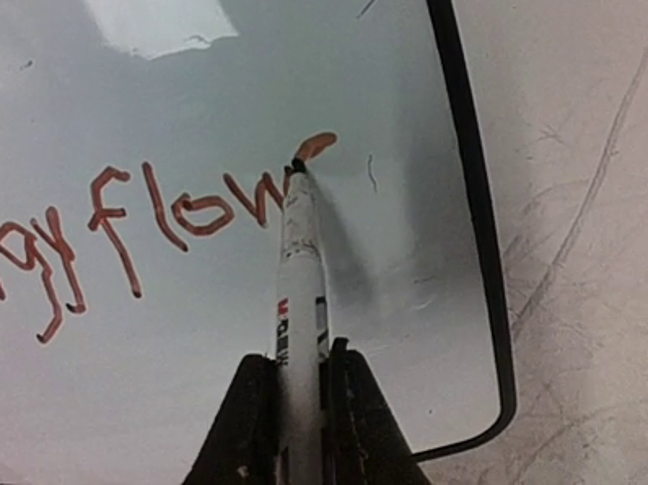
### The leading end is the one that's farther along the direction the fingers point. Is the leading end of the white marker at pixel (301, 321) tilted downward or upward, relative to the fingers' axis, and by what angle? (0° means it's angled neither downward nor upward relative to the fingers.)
7° down

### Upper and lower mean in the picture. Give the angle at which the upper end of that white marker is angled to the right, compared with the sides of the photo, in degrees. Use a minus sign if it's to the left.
0

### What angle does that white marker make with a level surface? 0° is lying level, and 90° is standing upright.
30°

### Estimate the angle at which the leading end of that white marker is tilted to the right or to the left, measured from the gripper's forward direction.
0°

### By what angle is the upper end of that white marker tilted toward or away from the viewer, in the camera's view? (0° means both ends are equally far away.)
53° away

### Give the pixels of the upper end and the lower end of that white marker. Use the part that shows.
(302, 158) and (300, 484)

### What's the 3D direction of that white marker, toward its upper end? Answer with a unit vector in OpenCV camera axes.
[-0.03, -0.57, 0.82]

